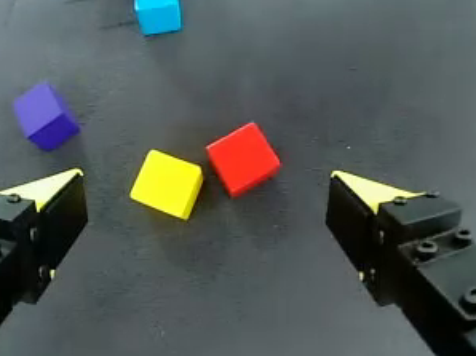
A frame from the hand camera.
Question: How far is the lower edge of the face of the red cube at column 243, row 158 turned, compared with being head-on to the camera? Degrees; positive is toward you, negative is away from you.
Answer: 12

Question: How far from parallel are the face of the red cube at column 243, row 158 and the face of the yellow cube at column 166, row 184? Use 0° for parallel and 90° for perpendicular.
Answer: 1°

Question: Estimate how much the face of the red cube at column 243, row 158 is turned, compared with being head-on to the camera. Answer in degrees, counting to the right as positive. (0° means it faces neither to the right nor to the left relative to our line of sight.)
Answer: 2

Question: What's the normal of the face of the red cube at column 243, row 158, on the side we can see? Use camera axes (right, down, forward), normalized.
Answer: [0.01, -0.16, -0.99]

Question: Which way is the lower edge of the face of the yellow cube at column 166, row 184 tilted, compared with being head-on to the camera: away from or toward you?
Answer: toward

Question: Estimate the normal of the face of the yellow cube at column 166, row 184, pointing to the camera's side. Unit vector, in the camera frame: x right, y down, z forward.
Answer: [0.03, -0.17, -0.98]

